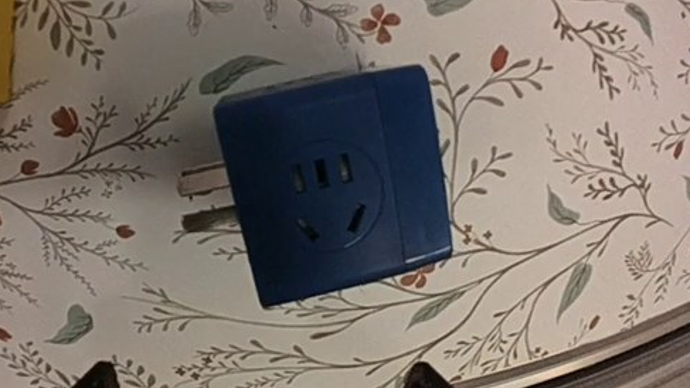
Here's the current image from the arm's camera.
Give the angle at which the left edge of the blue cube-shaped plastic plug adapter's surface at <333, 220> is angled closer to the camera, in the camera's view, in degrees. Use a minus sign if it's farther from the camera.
10

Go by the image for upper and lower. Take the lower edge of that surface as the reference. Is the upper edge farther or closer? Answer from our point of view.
Closer.

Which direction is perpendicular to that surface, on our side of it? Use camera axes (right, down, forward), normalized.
[0.20, 0.23, -0.95]

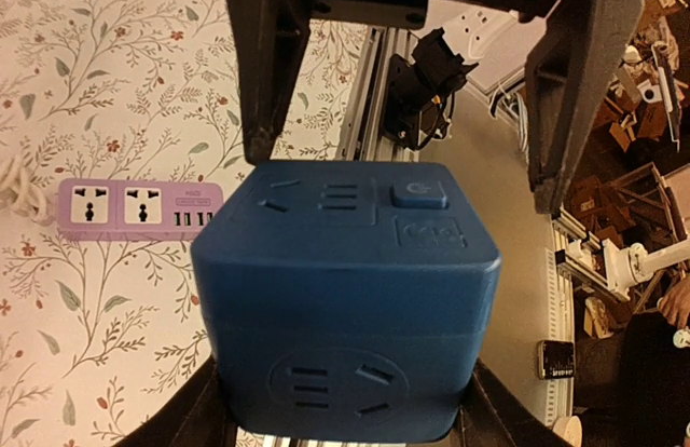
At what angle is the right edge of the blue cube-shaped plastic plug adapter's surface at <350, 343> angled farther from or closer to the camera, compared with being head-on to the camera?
Closer by 3 degrees.

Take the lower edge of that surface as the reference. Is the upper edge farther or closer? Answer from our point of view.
Closer.

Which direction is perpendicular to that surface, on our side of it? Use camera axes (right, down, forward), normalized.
[-0.06, 0.44, -0.90]

